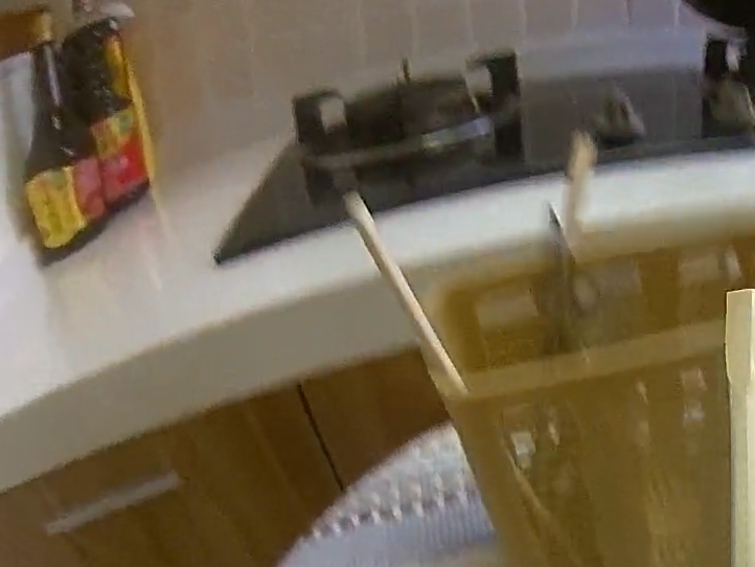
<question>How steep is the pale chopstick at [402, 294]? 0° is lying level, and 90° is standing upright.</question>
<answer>74 degrees</answer>
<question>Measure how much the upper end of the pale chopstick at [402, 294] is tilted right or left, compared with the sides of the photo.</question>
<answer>Left by 29 degrees</answer>
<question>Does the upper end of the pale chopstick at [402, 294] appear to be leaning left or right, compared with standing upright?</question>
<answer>Left</answer>
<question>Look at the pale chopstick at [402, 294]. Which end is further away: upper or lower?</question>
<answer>Lower</answer>
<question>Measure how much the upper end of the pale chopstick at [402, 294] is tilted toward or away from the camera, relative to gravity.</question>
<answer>Away by 8 degrees</answer>
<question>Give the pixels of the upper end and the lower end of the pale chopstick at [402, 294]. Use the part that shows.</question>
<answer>[348, 192] and [462, 394]</answer>
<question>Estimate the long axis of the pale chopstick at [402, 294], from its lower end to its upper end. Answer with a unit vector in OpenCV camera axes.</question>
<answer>(-0.51, -0.81, -0.29)</answer>
